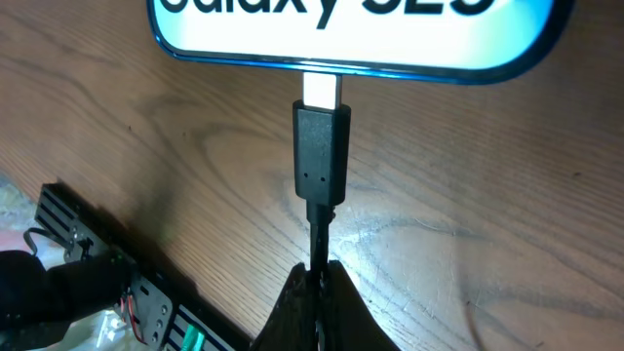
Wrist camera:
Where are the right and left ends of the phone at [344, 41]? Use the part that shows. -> [557, 51] and [151, 34]
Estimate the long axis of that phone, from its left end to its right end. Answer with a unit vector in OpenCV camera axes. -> [0.92, 0.19, -0.34]
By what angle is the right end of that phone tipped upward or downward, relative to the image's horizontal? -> Downward by 2 degrees
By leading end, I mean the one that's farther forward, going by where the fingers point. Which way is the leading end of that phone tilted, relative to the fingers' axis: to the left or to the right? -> To the left
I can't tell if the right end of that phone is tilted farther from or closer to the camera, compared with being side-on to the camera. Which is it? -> Closer to the camera
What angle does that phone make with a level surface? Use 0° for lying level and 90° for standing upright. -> 5 degrees
